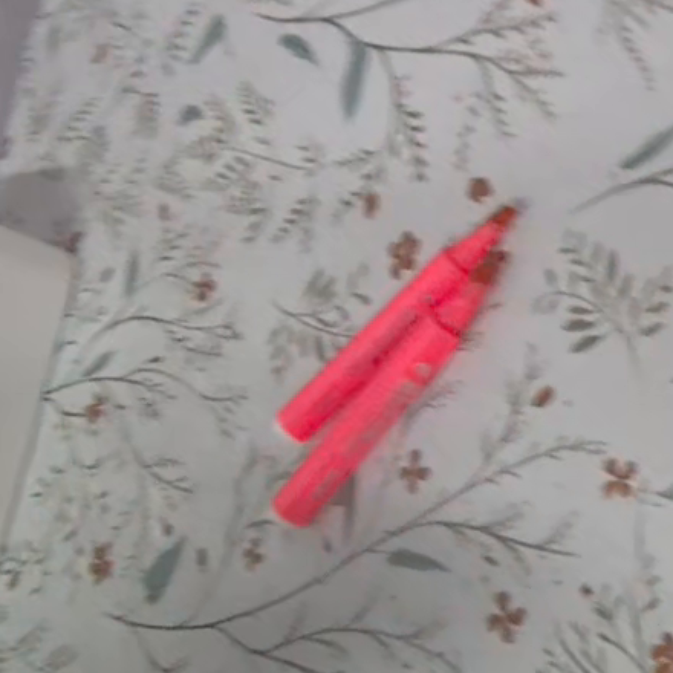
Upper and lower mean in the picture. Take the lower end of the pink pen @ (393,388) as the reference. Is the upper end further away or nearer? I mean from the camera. Nearer
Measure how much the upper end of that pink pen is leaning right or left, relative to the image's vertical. Right by 40°
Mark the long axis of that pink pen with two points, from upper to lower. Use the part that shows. (501,258) and (281,521)
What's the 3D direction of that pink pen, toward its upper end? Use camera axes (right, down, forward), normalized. (0.60, -0.71, -0.36)
